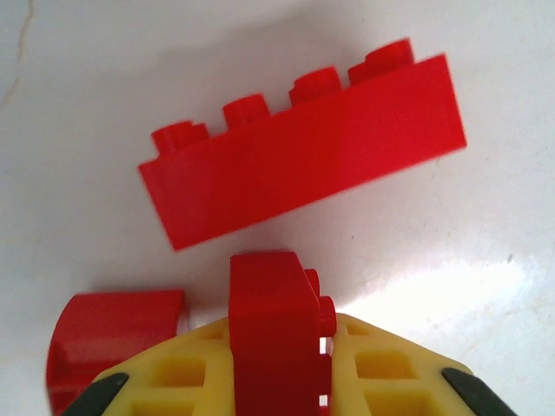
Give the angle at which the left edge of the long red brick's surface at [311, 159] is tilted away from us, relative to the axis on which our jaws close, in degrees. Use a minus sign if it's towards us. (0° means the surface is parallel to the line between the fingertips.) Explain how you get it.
Normal (right, down, forward): x=0.01, y=0.21, z=-0.98
Line between the fingertips: x=1.00, y=-0.02, z=-0.02
Result: -1
